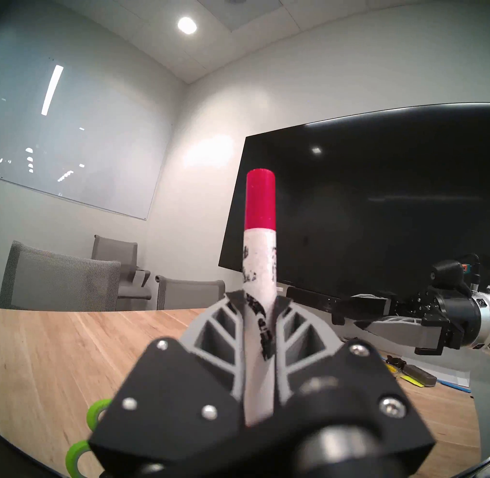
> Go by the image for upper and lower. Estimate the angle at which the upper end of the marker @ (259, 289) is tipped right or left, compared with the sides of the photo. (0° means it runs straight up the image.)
1 degree right
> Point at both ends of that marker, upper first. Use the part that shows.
(261, 168) and (258, 425)
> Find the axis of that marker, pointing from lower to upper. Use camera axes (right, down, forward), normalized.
(0.03, -0.97, 0.25)
